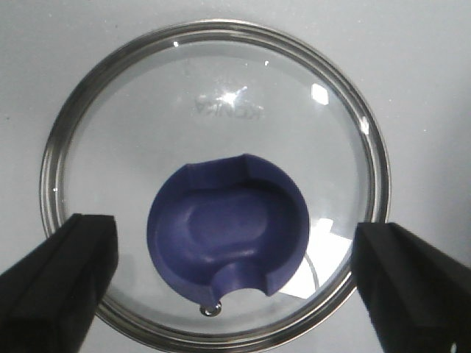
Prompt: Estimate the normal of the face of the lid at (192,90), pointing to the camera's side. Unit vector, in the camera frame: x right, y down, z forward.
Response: [0.07, 0.18, -0.98]

